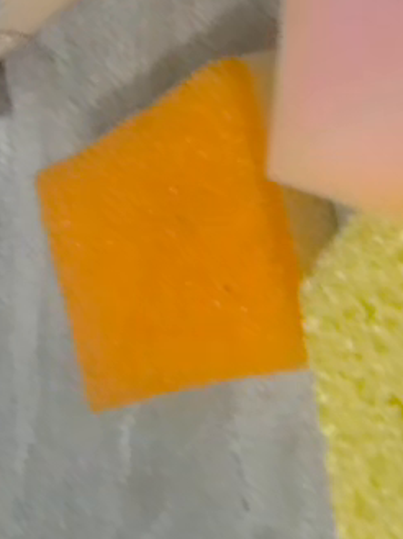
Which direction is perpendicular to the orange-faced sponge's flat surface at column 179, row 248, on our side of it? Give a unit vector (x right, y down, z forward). [-0.83, 0.22, -0.51]
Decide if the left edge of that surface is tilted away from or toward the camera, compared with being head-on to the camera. away
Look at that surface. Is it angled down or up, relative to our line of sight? down
